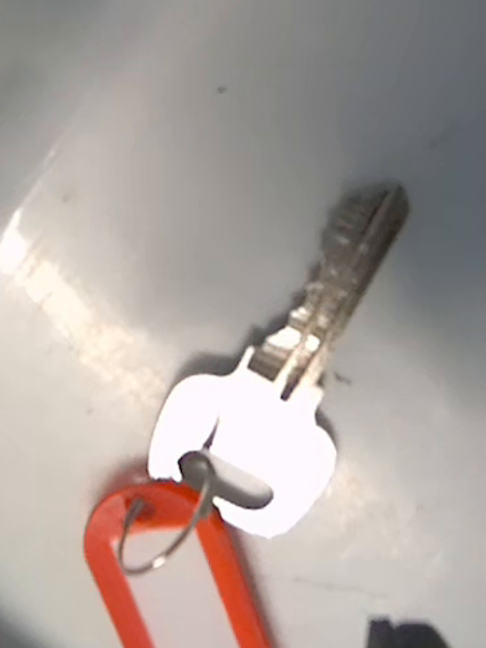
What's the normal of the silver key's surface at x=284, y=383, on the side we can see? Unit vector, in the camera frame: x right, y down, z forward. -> x=-0.06, y=0.44, z=-0.90
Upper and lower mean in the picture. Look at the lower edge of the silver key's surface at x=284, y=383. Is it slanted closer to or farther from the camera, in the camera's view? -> farther
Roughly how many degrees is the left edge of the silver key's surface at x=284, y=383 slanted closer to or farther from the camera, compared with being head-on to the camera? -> 1° farther
